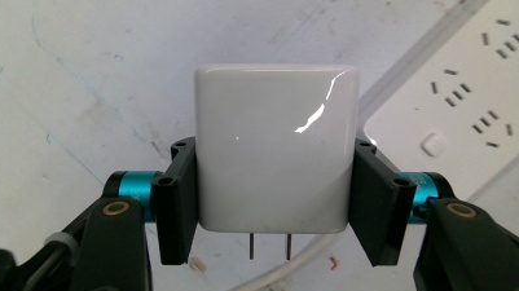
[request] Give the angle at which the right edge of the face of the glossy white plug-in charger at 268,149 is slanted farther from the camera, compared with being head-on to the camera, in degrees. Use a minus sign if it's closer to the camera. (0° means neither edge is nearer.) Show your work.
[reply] Normal (right, down, forward): x=0.03, y=0.17, z=-0.99
Result: 4
